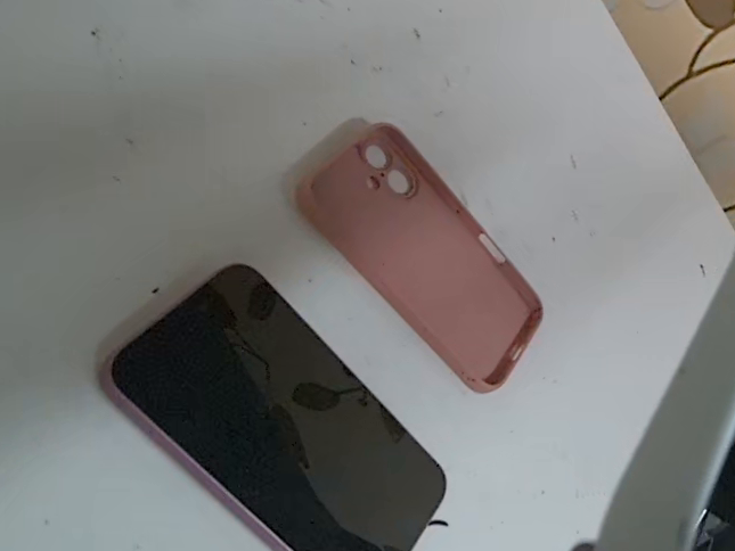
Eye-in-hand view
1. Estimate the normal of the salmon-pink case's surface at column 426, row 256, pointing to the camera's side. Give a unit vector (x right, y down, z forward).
[0.53, -0.34, -0.78]
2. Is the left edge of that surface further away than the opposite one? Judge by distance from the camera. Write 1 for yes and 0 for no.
0
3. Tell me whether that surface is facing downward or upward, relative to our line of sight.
Up.
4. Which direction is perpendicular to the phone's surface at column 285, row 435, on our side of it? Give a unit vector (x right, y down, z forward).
[0.51, -0.32, -0.80]
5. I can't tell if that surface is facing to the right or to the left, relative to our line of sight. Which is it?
Right.
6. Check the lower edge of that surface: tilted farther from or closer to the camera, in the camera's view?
Closer.
